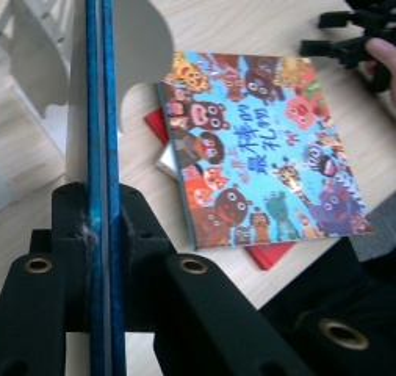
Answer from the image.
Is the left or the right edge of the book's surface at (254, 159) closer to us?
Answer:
The left edge
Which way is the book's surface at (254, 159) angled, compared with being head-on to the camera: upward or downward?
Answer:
Upward
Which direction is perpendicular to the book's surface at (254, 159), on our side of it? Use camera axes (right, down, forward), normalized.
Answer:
x=0.52, y=-0.30, z=-0.80
